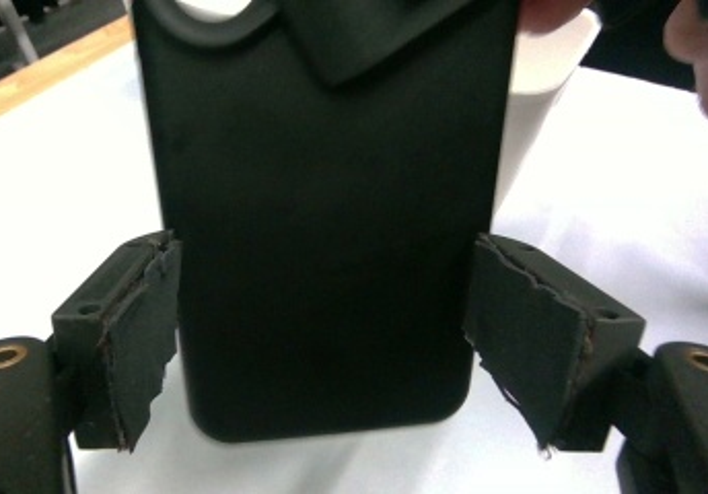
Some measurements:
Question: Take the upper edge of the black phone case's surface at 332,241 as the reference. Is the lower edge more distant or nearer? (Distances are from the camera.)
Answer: More distant

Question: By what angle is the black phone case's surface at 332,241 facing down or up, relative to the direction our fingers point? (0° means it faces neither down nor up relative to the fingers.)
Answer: Down by 6 deg

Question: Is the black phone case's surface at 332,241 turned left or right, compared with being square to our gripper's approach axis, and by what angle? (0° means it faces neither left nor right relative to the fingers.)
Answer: Right by 4 deg

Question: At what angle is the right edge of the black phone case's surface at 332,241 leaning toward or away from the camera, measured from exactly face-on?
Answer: Away by 11 deg

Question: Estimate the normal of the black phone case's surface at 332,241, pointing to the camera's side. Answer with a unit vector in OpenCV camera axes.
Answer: x=0.22, y=0.39, z=-0.89

